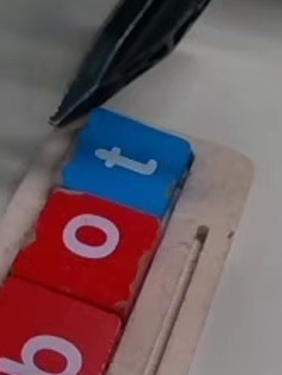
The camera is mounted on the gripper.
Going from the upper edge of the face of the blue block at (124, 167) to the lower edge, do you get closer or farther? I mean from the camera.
closer

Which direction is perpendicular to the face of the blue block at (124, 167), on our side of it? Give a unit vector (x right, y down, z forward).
x=0.11, y=-0.63, z=-0.77

